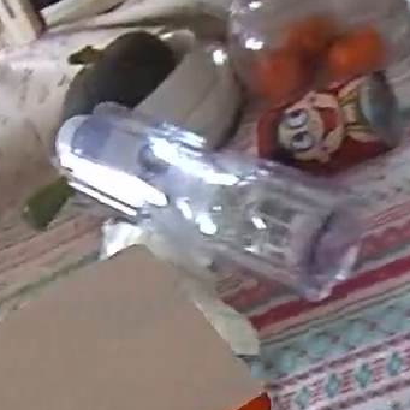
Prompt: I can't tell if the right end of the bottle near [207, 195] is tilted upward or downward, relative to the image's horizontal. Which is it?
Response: down

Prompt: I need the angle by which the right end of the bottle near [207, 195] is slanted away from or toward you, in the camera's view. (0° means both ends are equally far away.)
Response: toward by 42 deg

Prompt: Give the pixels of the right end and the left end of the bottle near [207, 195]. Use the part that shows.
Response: [358, 258] and [58, 132]

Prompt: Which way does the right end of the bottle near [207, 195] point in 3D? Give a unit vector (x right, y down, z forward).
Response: (0.71, 0.29, -0.65)

